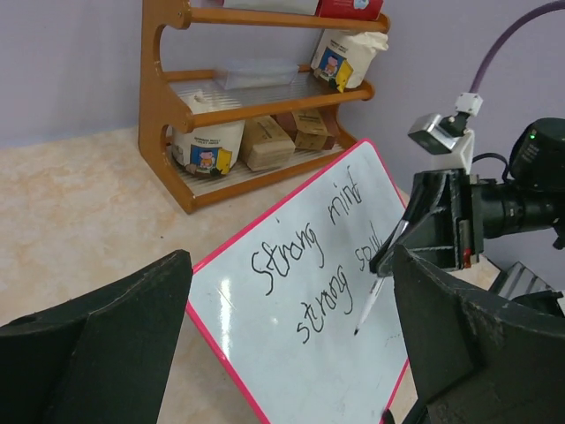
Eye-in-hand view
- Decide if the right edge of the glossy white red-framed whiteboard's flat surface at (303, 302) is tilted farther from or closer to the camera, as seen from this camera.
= farther from the camera
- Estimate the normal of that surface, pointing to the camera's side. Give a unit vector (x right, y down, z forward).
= x=0.65, y=-0.23, z=-0.72
